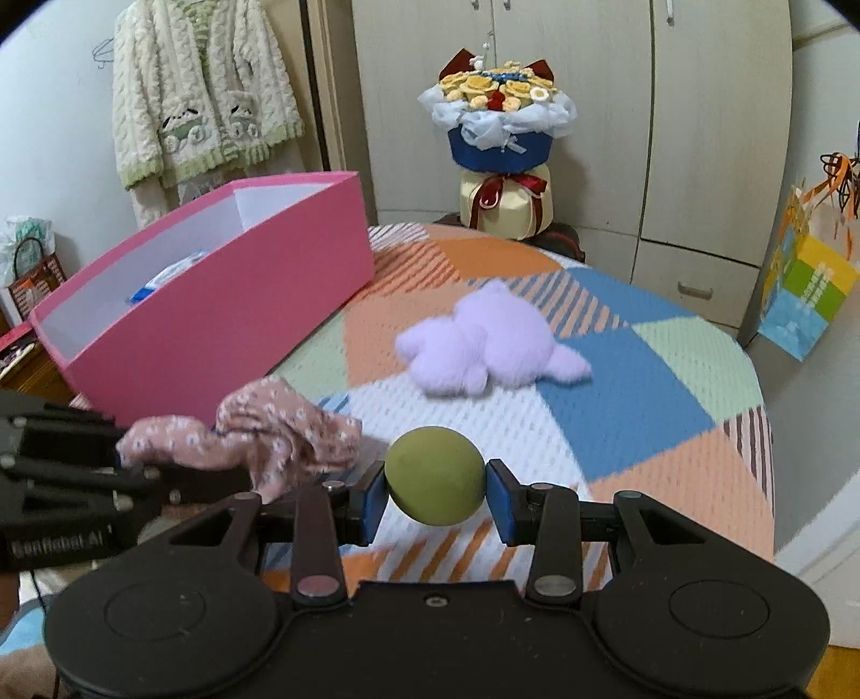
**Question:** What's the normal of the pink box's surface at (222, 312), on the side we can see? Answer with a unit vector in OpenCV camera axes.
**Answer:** [0.89, 0.23, -0.40]

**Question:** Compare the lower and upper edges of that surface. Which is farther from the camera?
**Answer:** Lower

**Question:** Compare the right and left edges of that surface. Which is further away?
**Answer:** Right

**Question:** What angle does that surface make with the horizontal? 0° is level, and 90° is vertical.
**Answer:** 89°

